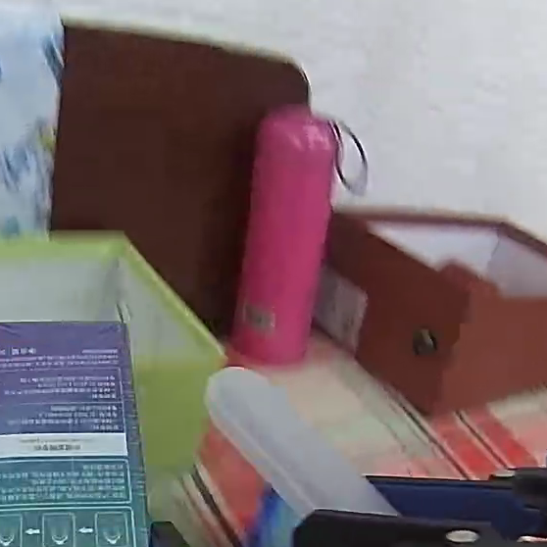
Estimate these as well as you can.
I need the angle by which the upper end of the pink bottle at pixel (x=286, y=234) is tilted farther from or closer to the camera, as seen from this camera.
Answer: 15° closer
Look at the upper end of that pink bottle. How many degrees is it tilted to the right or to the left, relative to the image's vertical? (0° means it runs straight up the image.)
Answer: 7° right
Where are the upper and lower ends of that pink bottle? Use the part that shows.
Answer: (x=299, y=105) and (x=268, y=364)
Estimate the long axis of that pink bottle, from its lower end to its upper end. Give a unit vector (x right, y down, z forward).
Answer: (0.13, -0.95, -0.30)
